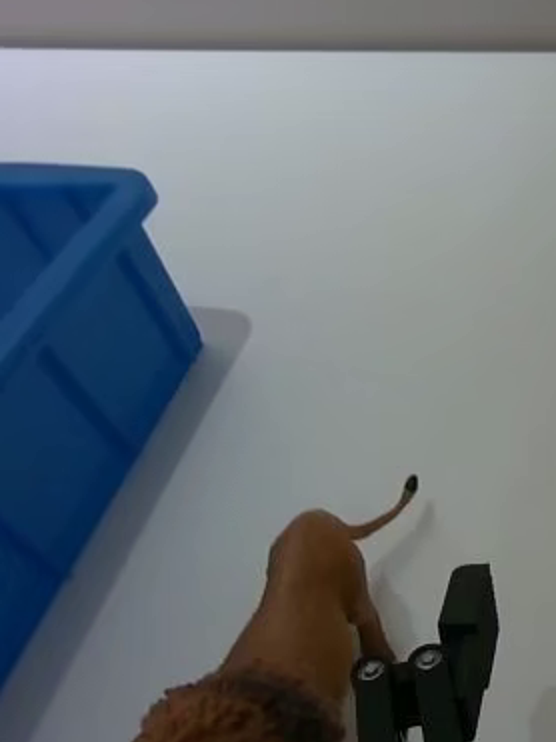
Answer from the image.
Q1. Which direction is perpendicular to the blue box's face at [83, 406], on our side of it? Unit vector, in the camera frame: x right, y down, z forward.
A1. [0.92, 0.05, -0.39]

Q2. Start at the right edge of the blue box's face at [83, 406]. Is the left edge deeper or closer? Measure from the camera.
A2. closer

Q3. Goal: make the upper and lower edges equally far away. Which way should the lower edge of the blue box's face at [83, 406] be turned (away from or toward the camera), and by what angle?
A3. turn it toward the camera by 6 degrees

